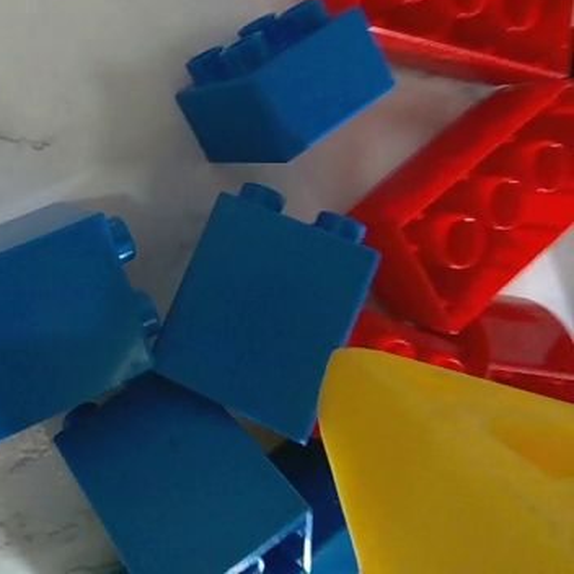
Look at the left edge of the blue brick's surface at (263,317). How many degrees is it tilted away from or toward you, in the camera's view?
toward by 2°
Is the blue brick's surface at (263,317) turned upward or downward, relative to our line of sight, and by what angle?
up by 1°
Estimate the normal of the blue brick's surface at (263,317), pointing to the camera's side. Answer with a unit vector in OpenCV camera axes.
(0.07, -0.06, -1.00)
